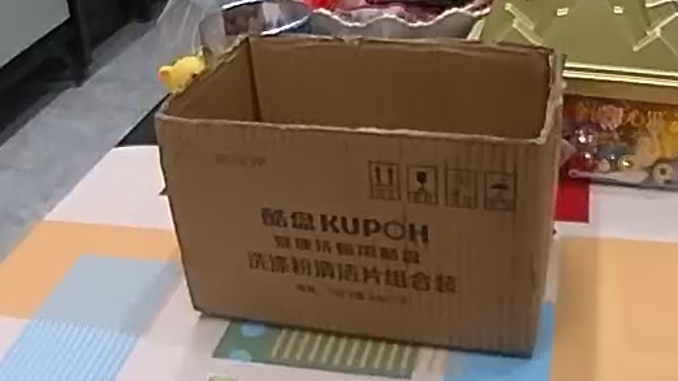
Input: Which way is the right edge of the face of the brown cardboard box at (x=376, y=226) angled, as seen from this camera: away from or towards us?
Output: Towards
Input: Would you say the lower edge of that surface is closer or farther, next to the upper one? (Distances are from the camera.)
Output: Farther
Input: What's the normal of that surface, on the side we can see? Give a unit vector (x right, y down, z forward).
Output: [-0.31, 0.53, -0.79]
